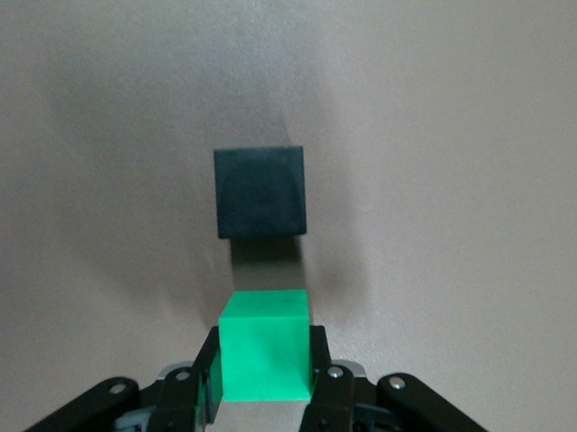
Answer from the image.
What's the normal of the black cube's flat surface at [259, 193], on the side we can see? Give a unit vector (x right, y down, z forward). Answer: [0.05, 0.02, -1.00]
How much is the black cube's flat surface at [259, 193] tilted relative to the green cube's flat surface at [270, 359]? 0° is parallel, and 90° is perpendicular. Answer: 3°.
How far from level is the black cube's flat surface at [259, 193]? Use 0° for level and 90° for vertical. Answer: 1°.
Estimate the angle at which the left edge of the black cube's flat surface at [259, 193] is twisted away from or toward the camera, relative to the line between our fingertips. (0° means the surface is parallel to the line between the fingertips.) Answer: 3° toward.
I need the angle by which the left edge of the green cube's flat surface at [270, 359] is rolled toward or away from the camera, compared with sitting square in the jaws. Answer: 0°.
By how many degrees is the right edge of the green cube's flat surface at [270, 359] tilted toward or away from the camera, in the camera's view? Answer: 3° toward.
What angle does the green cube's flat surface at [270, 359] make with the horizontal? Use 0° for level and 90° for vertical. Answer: 2°.
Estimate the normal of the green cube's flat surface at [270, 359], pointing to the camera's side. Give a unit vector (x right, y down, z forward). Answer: [0.00, 0.00, -1.00]
